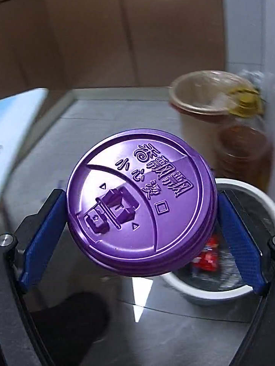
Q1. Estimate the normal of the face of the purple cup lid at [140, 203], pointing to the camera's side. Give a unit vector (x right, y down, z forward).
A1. (-0.20, -0.36, -0.91)

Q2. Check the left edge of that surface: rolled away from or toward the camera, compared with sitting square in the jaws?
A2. Away.

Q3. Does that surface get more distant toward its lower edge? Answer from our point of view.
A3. No.

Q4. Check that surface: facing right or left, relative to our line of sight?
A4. Left.

